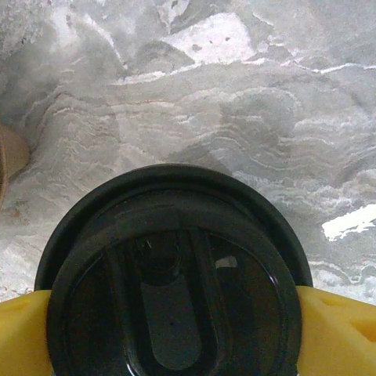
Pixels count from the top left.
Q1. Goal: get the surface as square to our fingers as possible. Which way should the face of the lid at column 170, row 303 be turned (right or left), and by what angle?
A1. turn it left by 2°

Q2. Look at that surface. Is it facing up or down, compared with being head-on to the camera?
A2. down

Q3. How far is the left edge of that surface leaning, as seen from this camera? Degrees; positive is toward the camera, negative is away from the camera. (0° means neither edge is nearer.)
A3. 2

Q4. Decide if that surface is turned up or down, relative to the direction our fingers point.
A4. up

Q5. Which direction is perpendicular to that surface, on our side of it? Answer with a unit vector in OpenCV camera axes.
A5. [0.08, 0.07, -0.99]

